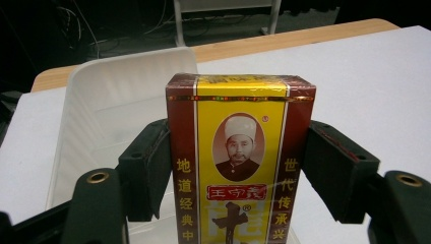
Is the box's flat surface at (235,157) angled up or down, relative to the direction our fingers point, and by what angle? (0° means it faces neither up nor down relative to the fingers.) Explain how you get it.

Normal (right, down, forward): [0.01, 0.33, -0.94]
Fingers: [0.00, -0.30, 0.95]
Result: Down by 2 degrees.

